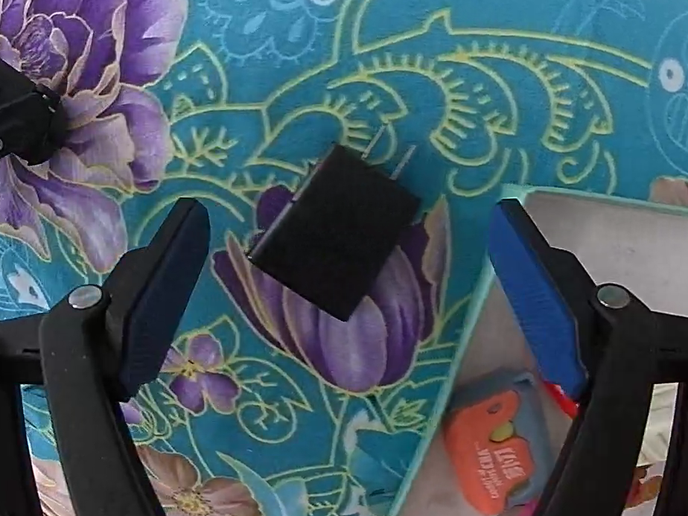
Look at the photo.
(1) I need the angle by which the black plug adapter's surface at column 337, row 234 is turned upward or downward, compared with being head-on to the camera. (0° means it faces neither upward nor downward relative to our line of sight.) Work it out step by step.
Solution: Normal (right, down, forward): x=0.03, y=0.21, z=-0.98
Result: 9 deg down.
